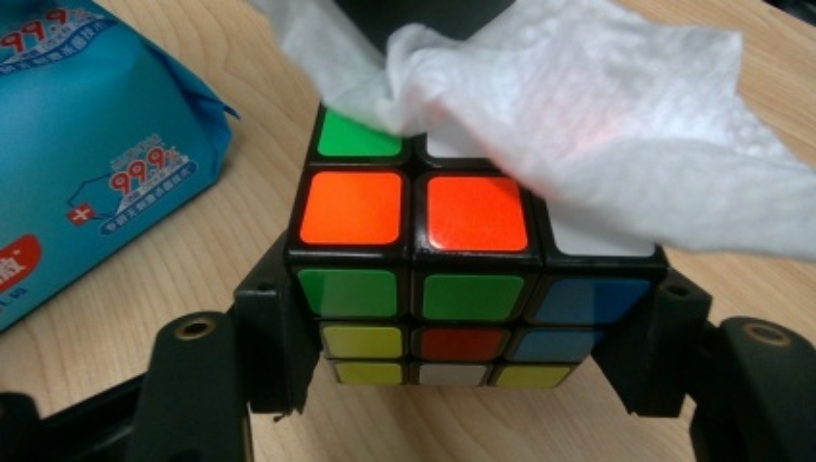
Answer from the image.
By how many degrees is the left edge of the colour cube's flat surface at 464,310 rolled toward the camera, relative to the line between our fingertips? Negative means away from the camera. -1
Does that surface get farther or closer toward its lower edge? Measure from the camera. farther
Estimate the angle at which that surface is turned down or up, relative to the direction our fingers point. 31° down
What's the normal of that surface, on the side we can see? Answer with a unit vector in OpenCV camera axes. (-0.01, 0.76, -0.65)
